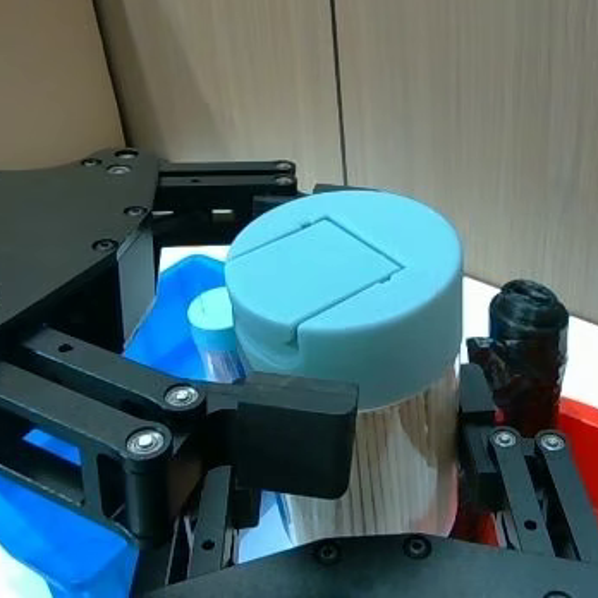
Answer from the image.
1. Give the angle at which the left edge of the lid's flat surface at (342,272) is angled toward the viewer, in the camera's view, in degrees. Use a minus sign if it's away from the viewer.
-6
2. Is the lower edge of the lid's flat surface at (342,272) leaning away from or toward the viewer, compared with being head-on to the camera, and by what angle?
53° toward the viewer
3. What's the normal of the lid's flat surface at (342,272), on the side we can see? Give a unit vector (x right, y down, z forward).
(-0.10, -0.78, -0.62)
